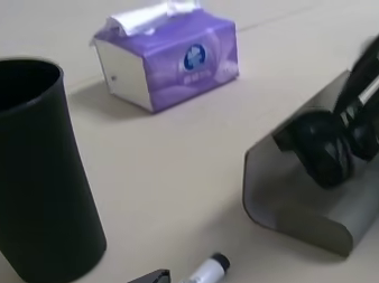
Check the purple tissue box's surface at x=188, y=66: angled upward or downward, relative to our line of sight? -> Downward
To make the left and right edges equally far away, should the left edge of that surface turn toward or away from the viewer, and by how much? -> Turn it 38° away from the viewer
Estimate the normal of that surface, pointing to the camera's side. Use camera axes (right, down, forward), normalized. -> [0.60, 0.30, -0.74]
